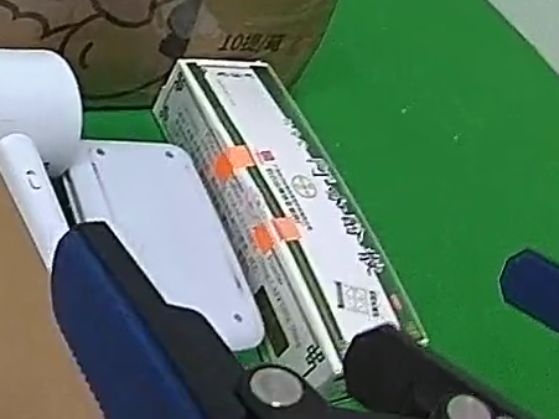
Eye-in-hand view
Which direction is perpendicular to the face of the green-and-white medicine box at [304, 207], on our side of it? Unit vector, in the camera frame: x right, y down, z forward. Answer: (0.46, -0.66, -0.59)
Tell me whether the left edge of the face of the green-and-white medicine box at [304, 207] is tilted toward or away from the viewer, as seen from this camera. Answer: Toward the viewer
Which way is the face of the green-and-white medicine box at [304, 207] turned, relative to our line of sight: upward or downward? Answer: Upward
